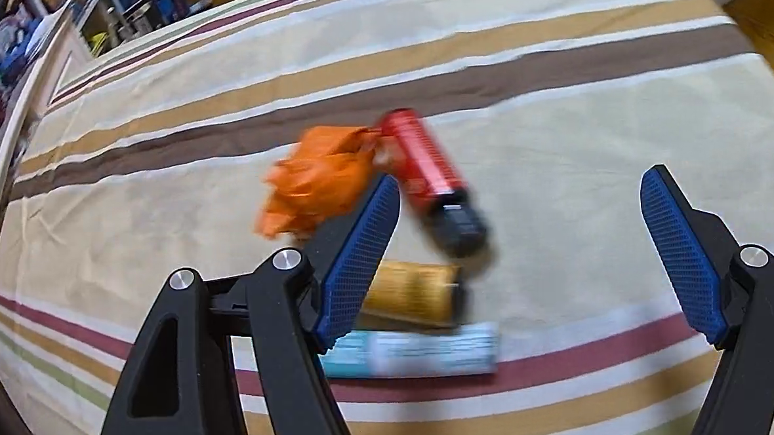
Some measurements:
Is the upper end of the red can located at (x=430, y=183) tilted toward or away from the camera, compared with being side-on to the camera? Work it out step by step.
Ends: upper (x=390, y=112); lower (x=473, y=253)
Axis, lower to upper (right, down, forward): x=-0.40, y=-0.82, z=0.42
Result: away from the camera
